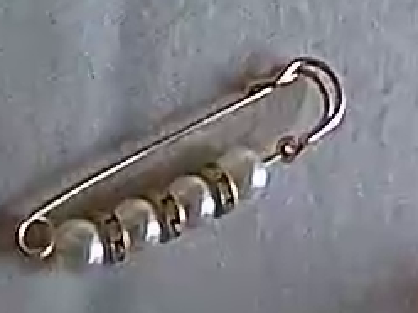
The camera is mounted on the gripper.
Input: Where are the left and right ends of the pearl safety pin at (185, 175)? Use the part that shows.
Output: (23, 260) and (341, 83)
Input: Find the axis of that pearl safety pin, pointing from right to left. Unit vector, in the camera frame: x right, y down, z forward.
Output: [-0.79, 0.41, -0.46]
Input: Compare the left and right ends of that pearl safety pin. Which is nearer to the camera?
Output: left
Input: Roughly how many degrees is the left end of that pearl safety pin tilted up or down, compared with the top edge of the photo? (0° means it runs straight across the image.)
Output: down by 29°
